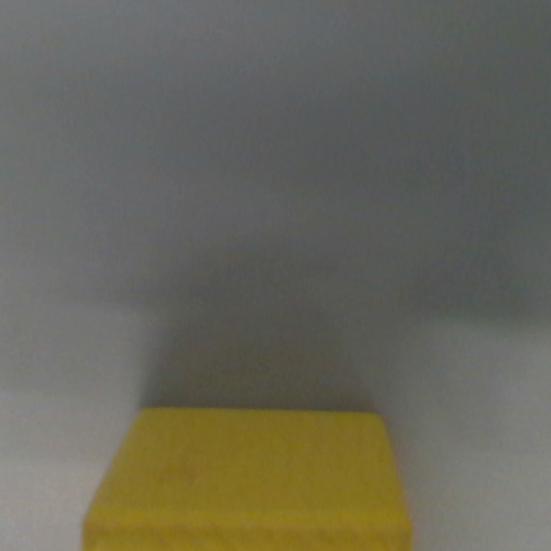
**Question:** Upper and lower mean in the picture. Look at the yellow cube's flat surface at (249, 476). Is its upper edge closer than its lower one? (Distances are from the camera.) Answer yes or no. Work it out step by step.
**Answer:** Normal (right, down, forward): x=0.04, y=-0.98, z=-0.19
Result: no

